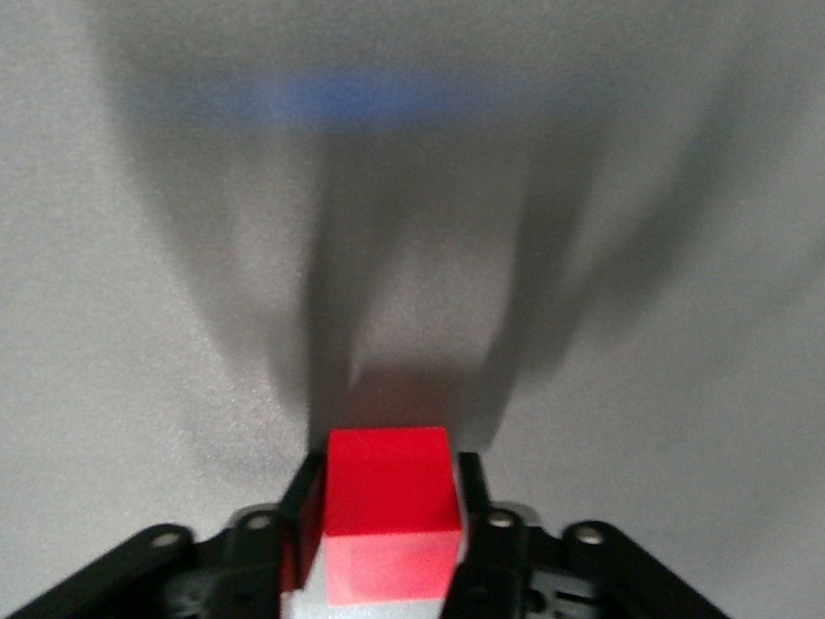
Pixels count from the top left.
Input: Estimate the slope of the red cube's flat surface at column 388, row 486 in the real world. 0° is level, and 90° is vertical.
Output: 88°.
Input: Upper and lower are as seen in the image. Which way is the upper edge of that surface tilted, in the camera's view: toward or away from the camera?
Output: Away from the camera.
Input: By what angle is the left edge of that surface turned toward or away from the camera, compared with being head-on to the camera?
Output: 2° toward the camera.
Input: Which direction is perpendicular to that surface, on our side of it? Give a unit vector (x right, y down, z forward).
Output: [0.07, -0.81, -0.59]
